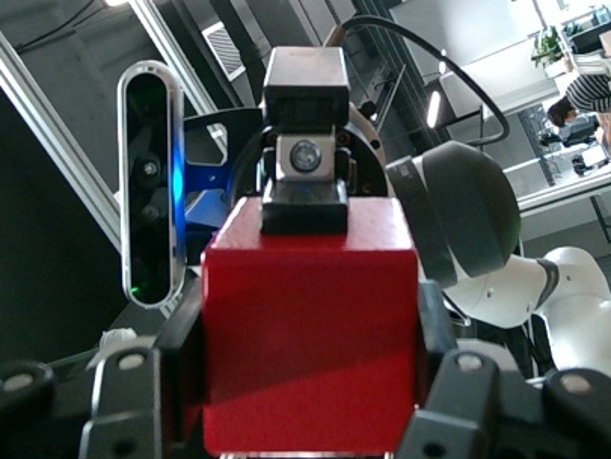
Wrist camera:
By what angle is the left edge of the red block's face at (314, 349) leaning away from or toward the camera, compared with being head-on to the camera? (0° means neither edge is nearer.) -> 3° away from the camera.
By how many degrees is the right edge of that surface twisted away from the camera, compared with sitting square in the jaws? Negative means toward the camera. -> 1
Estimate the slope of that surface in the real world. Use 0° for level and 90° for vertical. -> 72°.
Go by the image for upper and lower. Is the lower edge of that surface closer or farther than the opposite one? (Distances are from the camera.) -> Farther.
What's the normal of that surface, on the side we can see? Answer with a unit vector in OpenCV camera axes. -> (-0.07, 0.29, -0.96)
